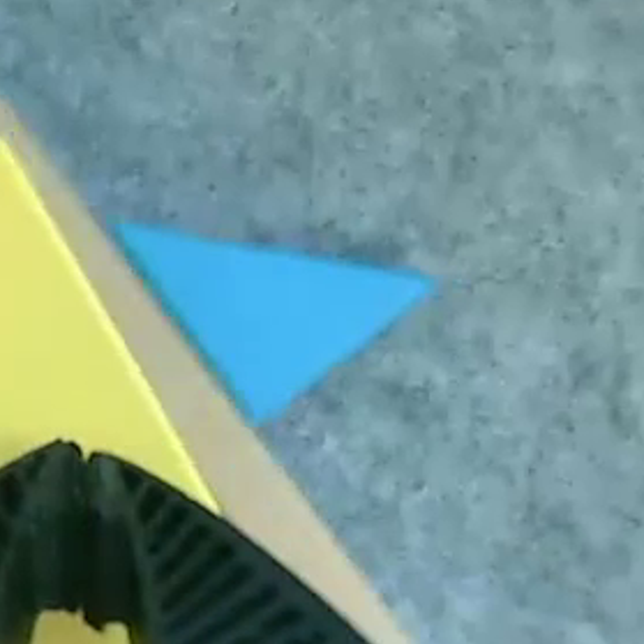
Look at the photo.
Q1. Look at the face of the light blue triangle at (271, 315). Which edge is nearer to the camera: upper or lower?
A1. lower

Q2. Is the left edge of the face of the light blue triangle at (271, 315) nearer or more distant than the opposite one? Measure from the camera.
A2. nearer

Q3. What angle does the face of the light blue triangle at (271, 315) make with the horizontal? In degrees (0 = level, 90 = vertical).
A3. 2 degrees

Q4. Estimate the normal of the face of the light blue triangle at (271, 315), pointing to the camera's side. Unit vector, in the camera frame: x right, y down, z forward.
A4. (0.30, -0.21, -0.93)

